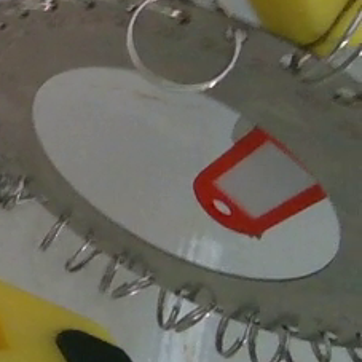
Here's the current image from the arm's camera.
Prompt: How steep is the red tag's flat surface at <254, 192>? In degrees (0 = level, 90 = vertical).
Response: 88°

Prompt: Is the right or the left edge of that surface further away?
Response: The left edge

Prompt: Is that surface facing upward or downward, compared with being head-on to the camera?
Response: Downward

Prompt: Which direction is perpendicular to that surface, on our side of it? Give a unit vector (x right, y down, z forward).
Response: x=-0.47, y=0.73, z=-0.50

